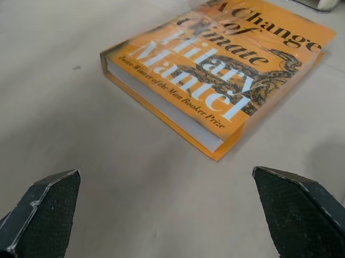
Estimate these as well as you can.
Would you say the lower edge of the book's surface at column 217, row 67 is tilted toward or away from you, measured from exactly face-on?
toward me
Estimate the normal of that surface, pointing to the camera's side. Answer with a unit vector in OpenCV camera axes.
x=0.12, y=-0.61, z=-0.79
